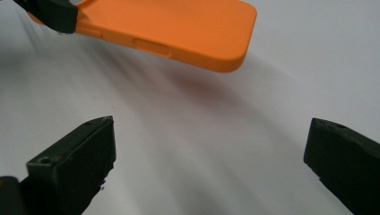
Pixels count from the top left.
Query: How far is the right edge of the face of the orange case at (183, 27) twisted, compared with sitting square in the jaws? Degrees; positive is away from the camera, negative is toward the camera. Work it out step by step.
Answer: Normal (right, down, forward): (0.08, -0.58, -0.81)
Line between the fingertips: (1.00, 0.01, 0.01)
Result: 4
